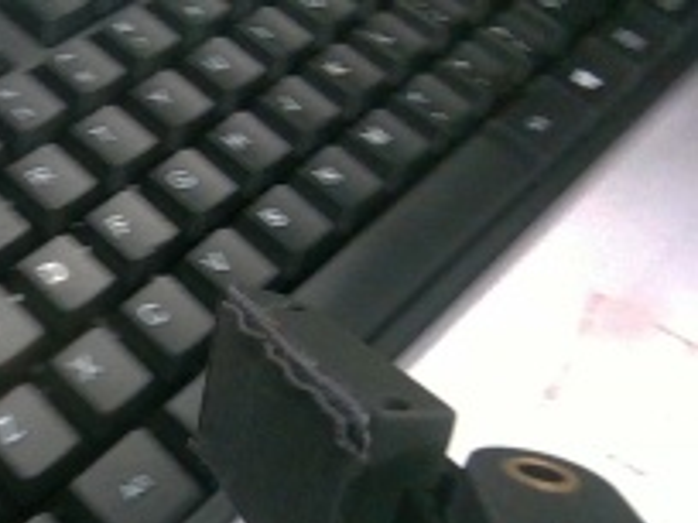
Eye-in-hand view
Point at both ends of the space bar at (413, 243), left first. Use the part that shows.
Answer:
(328, 325) and (513, 149)
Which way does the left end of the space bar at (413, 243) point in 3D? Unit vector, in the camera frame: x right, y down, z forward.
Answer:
x=-0.49, y=0.48, z=-0.73
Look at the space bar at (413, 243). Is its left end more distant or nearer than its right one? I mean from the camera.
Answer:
nearer
